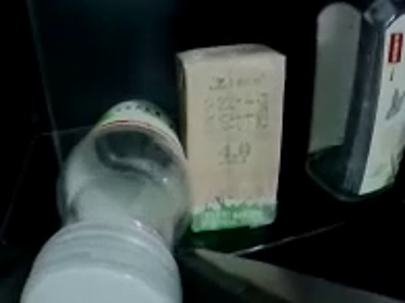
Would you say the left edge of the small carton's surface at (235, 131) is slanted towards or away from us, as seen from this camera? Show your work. Normal (right, down, forward): x=0.16, y=0.49, z=-0.86
Result: towards us
